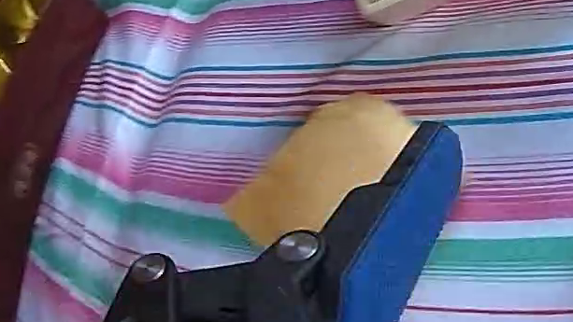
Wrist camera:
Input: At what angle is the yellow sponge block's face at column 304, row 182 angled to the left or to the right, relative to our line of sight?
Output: to the left by 30°
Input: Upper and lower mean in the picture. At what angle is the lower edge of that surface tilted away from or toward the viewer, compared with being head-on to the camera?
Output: toward the viewer by 28°
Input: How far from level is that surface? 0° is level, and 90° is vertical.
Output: 6°
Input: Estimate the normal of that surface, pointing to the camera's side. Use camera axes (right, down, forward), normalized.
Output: (-0.48, -0.45, -0.75)
